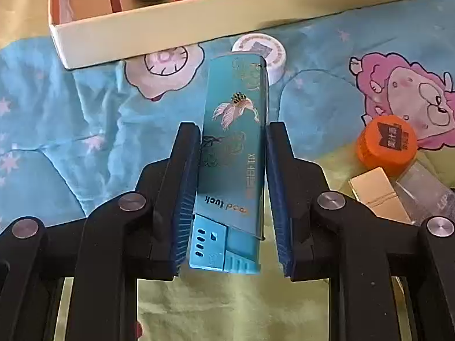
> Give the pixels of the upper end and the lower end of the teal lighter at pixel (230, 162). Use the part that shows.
(239, 52) and (221, 272)
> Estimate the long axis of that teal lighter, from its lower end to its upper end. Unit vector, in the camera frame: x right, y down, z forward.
x=0.08, y=-0.97, z=0.23
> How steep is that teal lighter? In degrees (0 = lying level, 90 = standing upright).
12°.
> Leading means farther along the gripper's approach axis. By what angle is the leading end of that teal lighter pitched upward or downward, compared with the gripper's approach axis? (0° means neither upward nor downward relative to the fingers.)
41° up.
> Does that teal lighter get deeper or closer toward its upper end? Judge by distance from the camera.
Deeper.
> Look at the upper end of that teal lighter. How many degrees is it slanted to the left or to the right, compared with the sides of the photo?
5° right.
